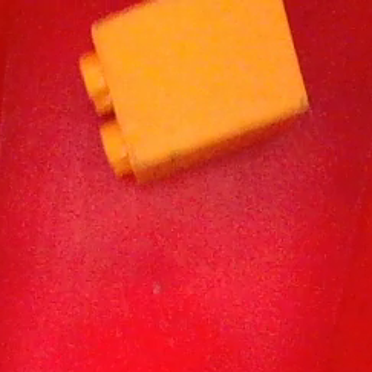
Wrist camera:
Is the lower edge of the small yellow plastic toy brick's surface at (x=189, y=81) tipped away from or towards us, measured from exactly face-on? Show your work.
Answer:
Normal (right, down, forward): x=0.03, y=-0.11, z=-0.99
Result: towards
